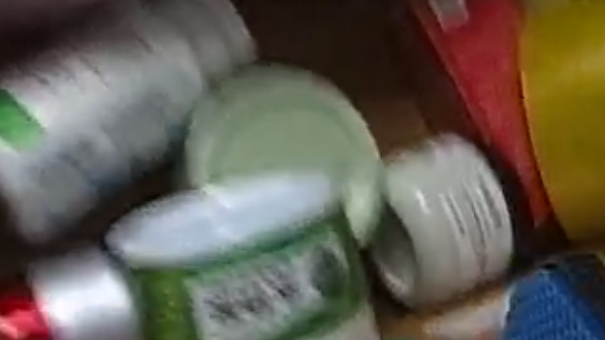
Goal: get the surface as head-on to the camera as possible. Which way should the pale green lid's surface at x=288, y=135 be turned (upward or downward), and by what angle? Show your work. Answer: Normal (right, down, forward): x=0.36, y=-0.27, z=-0.89
Result: turn it down by 19°
